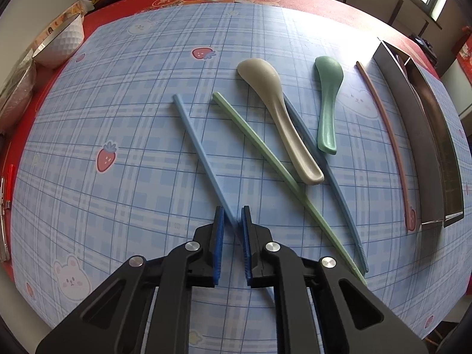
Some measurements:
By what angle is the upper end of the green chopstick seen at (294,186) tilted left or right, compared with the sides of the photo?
38° left
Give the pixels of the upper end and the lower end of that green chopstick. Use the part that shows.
(213,92) and (364,285)
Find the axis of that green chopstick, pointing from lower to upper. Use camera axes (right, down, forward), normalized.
(-0.59, -0.78, 0.21)
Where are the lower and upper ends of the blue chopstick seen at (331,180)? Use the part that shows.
(367,271) and (280,95)
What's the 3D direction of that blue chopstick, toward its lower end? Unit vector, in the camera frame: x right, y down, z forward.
(0.40, 0.89, -0.23)
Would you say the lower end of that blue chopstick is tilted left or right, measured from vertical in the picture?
right
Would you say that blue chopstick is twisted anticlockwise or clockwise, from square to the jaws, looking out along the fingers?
anticlockwise
